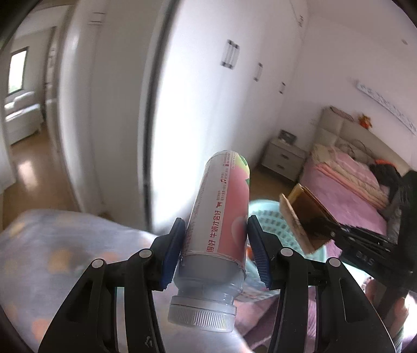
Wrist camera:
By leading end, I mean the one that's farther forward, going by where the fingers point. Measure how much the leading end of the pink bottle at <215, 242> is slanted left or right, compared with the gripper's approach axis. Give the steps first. Ends: upper <228, 150>; lower <200, 331>
Axis, lower to upper (right, down, forward): x=0.17, y=-0.68, z=0.71
Fingers: x=0.04, y=-0.24, z=0.97
Result: 9 degrees right
